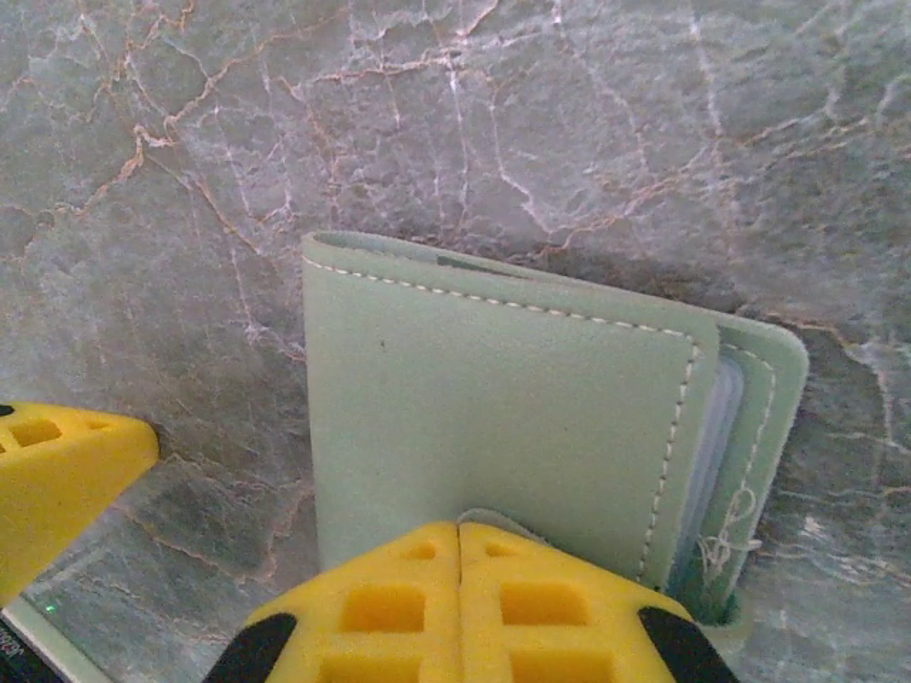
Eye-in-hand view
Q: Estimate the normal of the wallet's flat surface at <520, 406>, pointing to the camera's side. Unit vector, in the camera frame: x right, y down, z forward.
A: x=-0.48, y=0.27, z=-0.84
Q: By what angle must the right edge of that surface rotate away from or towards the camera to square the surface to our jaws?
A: Turn it 28 degrees away from the camera
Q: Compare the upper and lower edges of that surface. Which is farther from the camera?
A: The lower edge
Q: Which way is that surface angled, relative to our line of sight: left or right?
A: Left
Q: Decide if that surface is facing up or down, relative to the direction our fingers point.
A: Up
